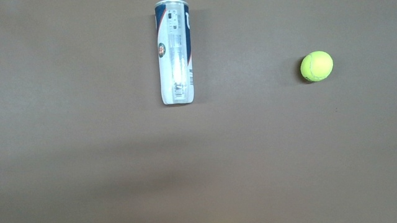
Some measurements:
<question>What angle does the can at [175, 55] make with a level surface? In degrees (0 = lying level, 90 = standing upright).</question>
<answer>3°.</answer>
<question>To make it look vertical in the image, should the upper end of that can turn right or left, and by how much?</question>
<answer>Turn it 3° right.</answer>
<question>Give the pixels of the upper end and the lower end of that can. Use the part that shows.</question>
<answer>[171, 0] and [177, 103]</answer>
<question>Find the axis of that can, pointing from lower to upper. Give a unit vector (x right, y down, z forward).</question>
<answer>(-0.04, -0.99, -0.10)</answer>
